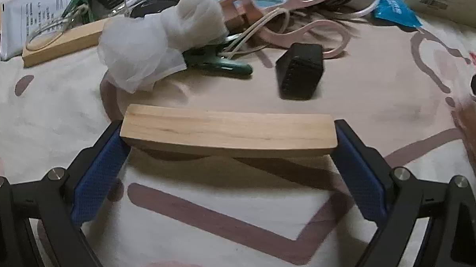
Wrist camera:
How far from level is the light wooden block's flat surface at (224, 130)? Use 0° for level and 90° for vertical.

2°

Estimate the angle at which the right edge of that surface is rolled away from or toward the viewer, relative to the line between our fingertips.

0°

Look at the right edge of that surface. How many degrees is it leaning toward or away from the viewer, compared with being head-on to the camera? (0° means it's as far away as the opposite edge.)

1° away from the viewer

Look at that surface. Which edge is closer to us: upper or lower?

The lower edge

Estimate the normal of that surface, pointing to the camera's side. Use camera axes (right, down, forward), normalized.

(0.06, -0.42, -0.90)

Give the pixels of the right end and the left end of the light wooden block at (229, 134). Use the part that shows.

(337, 135) and (121, 123)

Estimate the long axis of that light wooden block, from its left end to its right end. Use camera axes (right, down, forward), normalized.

(1.00, 0.05, 0.04)

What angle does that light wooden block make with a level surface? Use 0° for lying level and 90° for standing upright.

2°

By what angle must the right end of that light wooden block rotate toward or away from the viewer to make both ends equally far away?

0°

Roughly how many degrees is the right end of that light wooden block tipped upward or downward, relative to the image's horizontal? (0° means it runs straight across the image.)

3° downward

